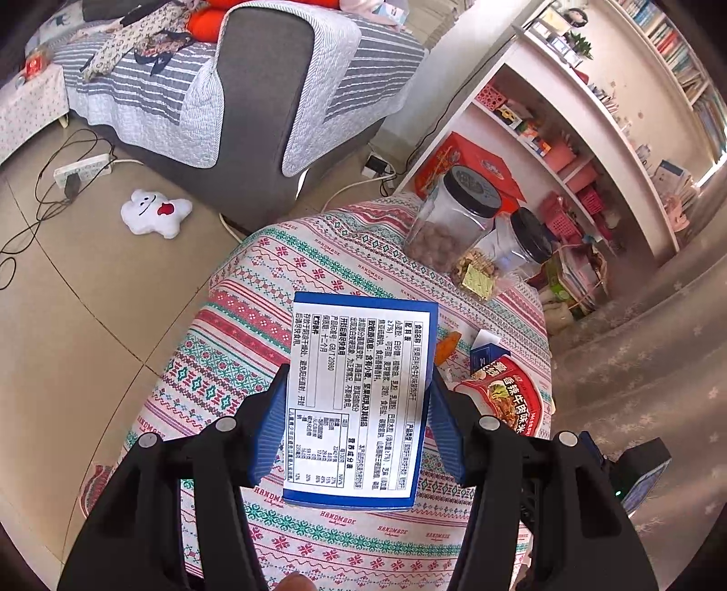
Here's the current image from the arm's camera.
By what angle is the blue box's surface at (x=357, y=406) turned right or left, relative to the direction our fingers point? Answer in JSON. {"direction": "right", "degrees": 4}
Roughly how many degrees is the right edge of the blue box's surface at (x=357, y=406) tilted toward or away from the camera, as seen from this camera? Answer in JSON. {"direction": "away", "degrees": 4}
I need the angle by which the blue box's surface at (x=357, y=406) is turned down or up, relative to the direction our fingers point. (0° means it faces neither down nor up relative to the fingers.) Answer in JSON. {"direction": "up", "degrees": 26}
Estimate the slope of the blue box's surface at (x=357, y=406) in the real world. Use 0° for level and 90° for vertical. 27 deg
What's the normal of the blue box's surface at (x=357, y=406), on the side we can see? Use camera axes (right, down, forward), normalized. [0.10, -0.20, -0.98]
